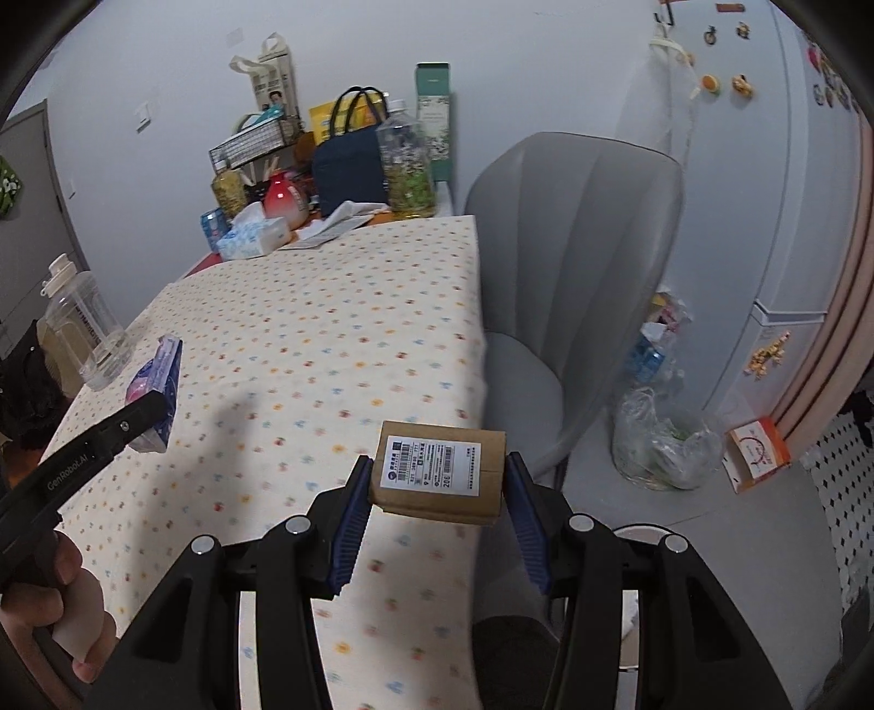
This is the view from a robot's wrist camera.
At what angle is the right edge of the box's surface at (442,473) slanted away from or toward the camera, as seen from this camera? 4 deg toward the camera
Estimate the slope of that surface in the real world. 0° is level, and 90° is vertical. 14 deg
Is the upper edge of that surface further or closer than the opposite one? Further
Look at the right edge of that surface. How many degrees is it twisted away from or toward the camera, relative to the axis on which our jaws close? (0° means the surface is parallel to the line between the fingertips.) 5 deg toward the camera
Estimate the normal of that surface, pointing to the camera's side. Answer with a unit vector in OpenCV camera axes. (-0.08, -0.58, -0.81)
